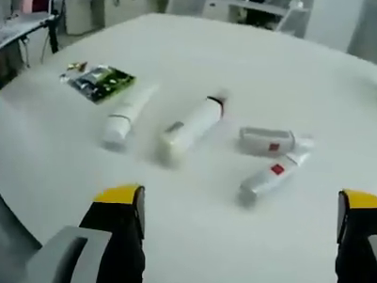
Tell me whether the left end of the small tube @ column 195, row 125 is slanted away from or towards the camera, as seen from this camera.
towards the camera
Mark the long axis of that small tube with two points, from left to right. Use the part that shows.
column 160, row 155 and column 229, row 94
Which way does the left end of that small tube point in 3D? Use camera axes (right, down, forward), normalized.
x=-0.61, y=0.57, z=-0.55
